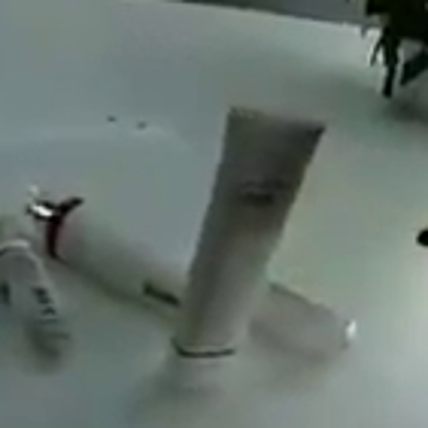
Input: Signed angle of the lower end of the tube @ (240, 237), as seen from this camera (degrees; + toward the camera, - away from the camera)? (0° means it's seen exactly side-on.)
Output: -31
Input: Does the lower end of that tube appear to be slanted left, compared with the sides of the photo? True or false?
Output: True.
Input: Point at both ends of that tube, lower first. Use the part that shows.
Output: (200, 362) and (278, 111)
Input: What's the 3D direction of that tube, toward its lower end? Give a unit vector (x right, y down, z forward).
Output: [-0.24, 0.85, 0.47]
